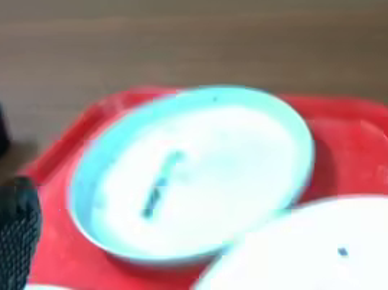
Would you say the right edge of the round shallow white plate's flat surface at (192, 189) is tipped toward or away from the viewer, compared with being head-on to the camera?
toward the viewer
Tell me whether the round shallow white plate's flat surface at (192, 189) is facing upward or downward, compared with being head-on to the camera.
upward
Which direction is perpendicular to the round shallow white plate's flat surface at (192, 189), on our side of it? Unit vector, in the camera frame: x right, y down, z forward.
(-0.21, -0.76, -0.62)
